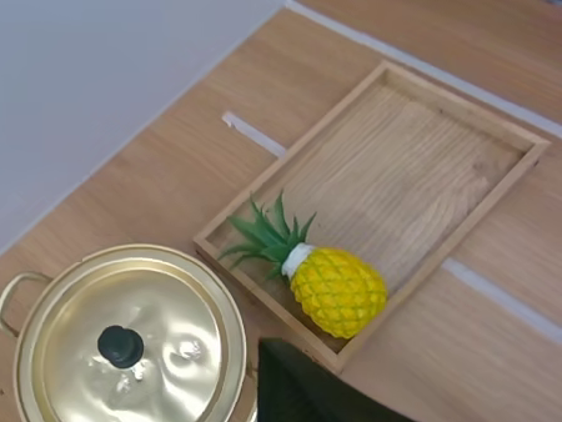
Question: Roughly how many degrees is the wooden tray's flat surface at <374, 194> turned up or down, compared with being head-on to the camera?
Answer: 31 degrees up.

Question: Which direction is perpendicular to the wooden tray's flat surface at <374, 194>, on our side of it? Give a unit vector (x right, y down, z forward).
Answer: x=-0.02, y=-0.48, z=-0.88

